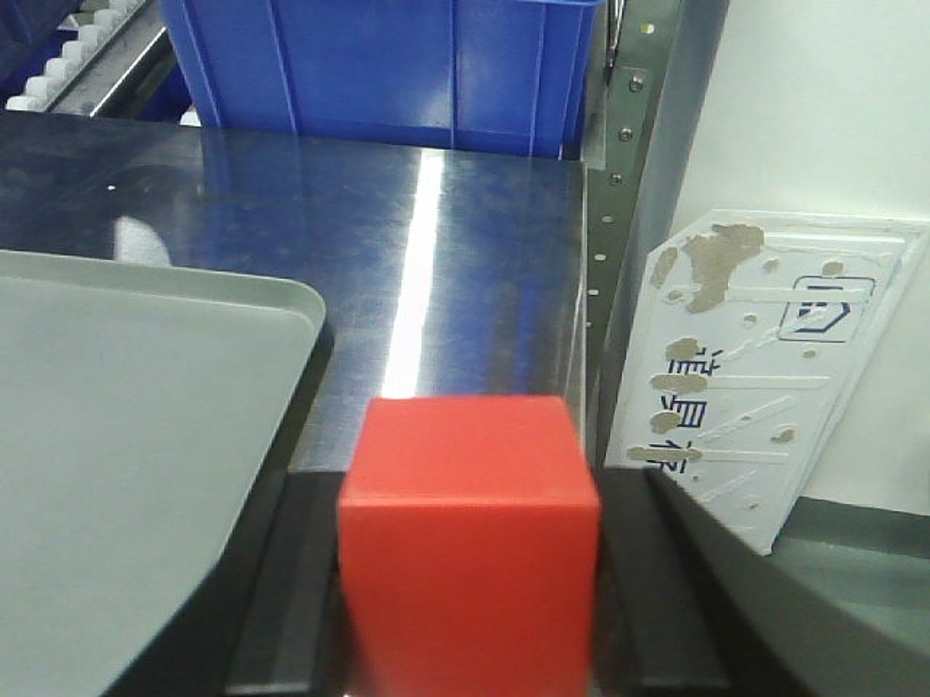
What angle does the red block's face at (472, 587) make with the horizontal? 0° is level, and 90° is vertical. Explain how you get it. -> Normal (right, down, forward): (0.04, 0.44, -0.90)
Up: (0.03, -0.74, -0.67)
Result: 74 degrees
